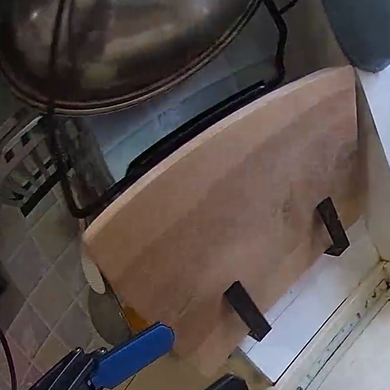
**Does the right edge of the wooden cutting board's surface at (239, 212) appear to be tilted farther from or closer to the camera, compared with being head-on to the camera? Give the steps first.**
Normal (right, down, forward): x=0.48, y=0.28, z=-0.83
Result: farther

